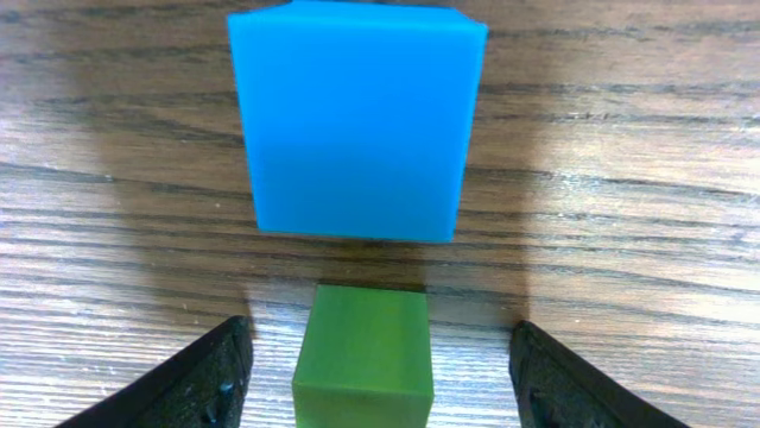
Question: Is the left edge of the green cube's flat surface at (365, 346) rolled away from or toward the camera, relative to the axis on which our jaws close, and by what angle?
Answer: toward the camera by 2 degrees

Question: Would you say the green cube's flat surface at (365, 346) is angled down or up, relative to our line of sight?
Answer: up

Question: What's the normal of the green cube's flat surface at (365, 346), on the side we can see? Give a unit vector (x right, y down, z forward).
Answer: (0.06, -0.85, -0.53)

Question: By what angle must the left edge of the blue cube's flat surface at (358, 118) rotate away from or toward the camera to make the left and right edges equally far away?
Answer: turn it toward the camera by 6 degrees

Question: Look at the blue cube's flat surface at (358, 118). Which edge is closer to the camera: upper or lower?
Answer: the upper edge

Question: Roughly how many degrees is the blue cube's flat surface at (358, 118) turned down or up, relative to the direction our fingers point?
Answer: down by 3 degrees

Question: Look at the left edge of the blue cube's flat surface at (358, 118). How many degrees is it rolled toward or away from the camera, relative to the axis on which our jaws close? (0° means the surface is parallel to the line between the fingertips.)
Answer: away from the camera by 2 degrees

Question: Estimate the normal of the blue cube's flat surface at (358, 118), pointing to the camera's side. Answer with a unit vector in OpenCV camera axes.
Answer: (-0.06, 0.50, -0.86)

